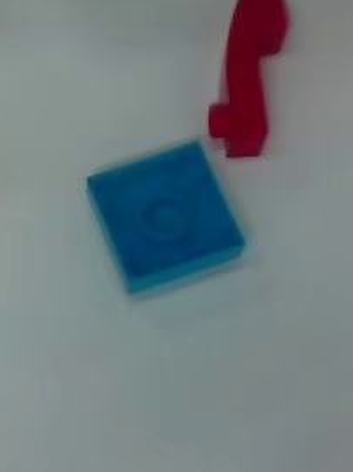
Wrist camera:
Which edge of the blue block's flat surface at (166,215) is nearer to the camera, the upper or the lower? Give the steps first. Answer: Normal (right, down, forward): [0.09, -0.34, -0.94]
Result: lower
